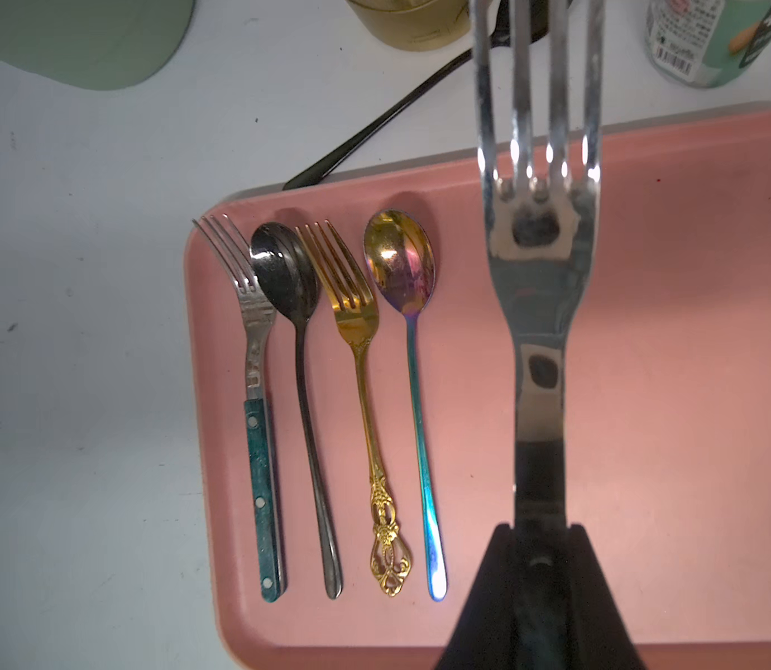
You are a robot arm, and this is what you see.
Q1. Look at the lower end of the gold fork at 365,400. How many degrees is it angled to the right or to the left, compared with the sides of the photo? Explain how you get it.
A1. Ends: lower 396,594; upper 337,220
Result: Right by 9 degrees.

